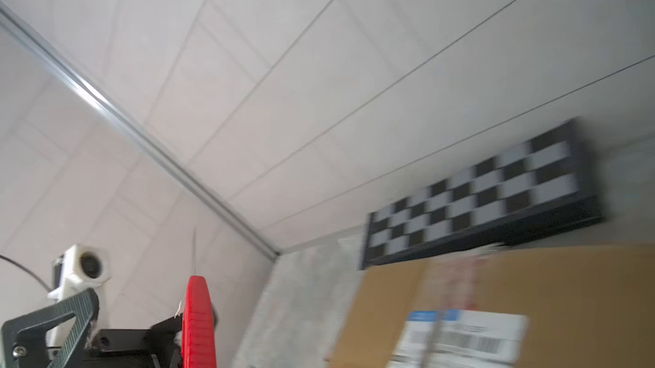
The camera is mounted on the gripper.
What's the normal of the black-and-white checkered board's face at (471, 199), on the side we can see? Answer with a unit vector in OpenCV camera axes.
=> (-0.63, -0.65, -0.43)
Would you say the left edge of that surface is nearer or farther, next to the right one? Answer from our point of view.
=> Farther.
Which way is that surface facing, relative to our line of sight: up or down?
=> Up.
